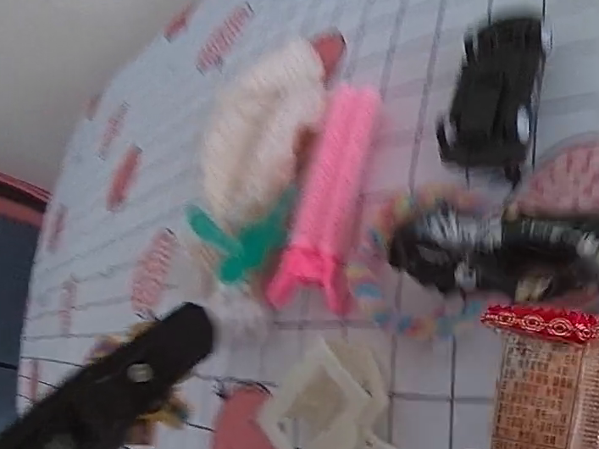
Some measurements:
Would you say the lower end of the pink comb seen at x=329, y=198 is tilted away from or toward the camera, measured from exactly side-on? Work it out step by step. Ends: lower x=304, y=313; upper x=362, y=86
Axis, upper to lower (right, down, forward): (-0.22, 0.93, -0.28)
Result: Toward
